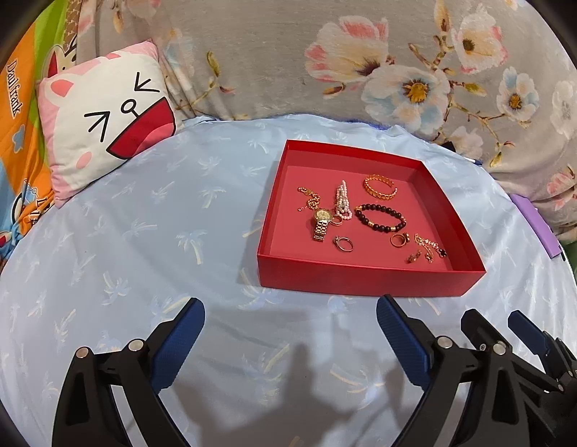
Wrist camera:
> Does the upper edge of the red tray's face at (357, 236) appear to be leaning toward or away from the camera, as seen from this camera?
Away.
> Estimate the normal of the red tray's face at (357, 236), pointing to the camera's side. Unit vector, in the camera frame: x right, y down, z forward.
x=0.05, y=-0.71, z=-0.71
